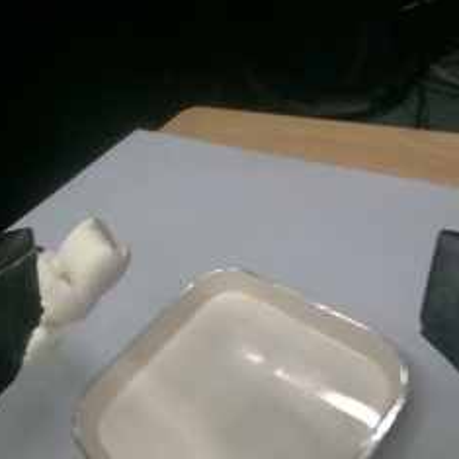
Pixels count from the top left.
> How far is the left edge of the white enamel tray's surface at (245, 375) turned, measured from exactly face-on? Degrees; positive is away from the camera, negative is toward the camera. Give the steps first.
Normal (right, down, forward): [-0.27, -0.71, -0.65]
Result: 16
